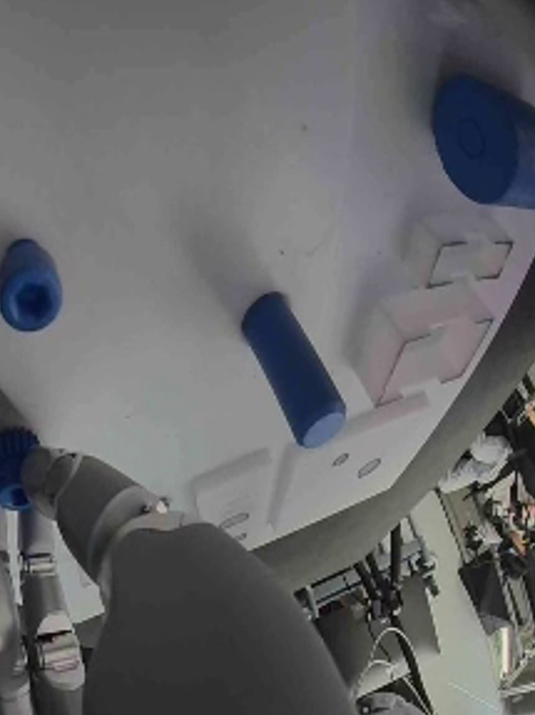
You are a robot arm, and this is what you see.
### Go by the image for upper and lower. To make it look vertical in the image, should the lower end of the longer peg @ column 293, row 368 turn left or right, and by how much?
turn it 29 degrees left

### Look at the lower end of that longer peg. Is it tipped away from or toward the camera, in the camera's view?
toward

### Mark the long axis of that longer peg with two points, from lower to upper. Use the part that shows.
column 329, row 438 and column 253, row 301

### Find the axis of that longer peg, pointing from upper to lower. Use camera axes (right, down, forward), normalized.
x=0.46, y=0.69, z=-0.55

